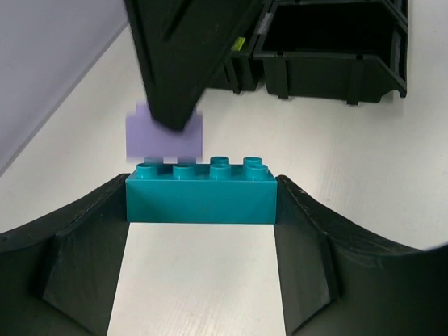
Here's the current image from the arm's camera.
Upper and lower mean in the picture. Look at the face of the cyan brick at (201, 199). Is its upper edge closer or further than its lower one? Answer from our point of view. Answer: Closer.
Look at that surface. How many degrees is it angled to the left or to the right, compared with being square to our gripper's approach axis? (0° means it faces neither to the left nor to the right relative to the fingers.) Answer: Left by 1°.
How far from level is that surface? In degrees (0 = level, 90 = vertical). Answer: 49°.
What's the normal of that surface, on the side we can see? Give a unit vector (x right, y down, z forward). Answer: (0.03, 0.26, -0.97)
